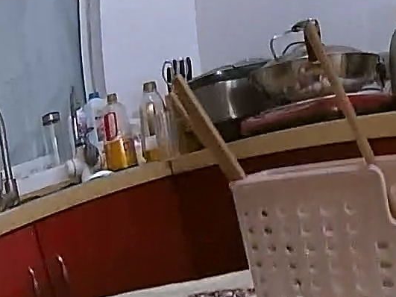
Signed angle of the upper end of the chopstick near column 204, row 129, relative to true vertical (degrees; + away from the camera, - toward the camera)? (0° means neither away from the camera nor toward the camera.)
0

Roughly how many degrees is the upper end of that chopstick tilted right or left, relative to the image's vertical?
Left by 34 degrees

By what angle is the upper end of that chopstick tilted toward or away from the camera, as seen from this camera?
Away by 3 degrees

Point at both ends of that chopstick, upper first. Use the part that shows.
column 171, row 78 and column 239, row 181

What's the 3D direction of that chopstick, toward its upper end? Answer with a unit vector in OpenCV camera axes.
(-0.57, -0.82, 0.03)

